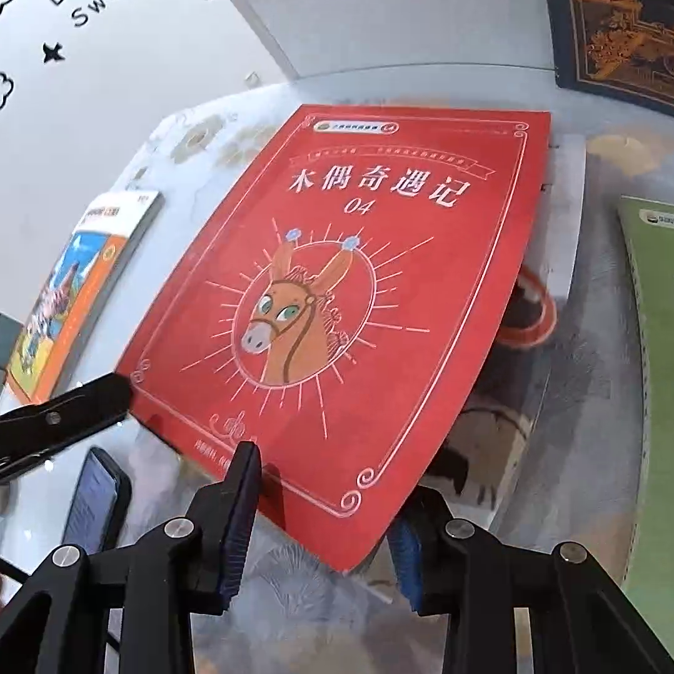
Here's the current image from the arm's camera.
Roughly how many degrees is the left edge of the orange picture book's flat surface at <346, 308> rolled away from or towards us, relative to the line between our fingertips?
Away from us by 23°.
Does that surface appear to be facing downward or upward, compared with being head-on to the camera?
Upward.
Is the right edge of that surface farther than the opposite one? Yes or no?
No.
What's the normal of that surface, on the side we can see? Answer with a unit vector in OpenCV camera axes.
x=-0.34, y=-0.44, z=-0.83
